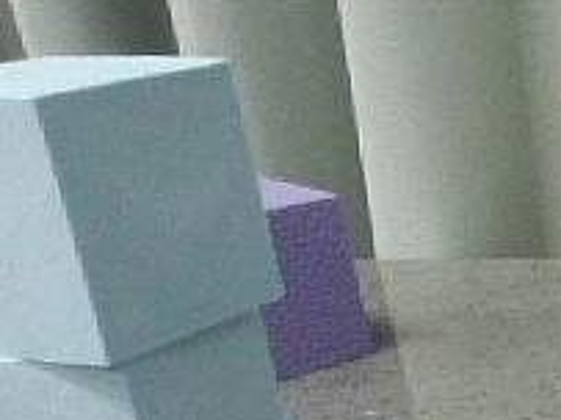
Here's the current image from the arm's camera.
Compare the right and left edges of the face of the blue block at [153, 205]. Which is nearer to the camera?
left
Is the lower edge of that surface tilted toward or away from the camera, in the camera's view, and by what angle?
away by 1 deg
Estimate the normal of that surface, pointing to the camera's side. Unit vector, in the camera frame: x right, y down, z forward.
x=0.81, y=0.01, z=-0.59
